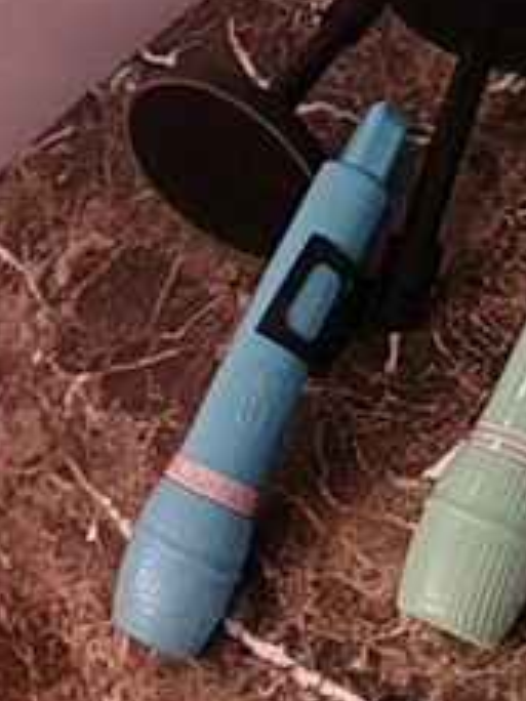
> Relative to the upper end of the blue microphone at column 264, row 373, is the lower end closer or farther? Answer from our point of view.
closer
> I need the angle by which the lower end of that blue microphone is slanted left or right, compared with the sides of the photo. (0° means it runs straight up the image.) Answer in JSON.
{"direction": "left", "degrees": 24}
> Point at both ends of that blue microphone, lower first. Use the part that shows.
column 152, row 647 and column 395, row 109
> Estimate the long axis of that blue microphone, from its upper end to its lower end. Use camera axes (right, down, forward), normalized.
x=-0.44, y=0.89, z=-0.16
